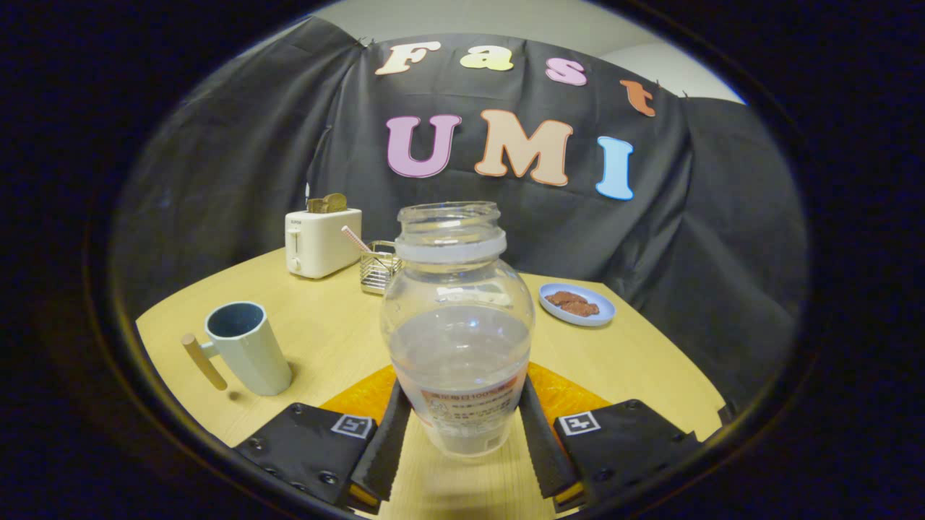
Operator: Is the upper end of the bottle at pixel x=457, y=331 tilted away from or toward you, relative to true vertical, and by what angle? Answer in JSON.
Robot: {"direction": "away", "degrees": 12}
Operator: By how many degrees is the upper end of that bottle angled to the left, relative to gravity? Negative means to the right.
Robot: 12
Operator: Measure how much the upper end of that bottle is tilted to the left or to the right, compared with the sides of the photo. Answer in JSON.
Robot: {"direction": "left", "degrees": 5}
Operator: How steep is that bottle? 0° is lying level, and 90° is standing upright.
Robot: 73°
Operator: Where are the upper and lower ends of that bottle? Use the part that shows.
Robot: x=448, y=202 and x=470, y=457
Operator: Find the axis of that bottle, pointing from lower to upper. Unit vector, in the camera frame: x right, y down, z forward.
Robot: (-0.06, -1.00, -0.02)
